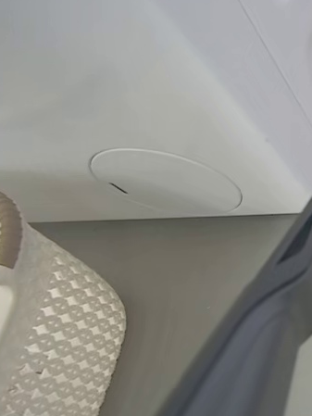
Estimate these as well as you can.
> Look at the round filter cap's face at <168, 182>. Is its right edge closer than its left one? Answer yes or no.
Yes
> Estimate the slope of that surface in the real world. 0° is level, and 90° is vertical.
89°
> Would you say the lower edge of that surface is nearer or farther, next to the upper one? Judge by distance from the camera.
Farther
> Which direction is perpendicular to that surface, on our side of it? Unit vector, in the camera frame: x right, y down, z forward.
[-0.29, 0.90, -0.32]
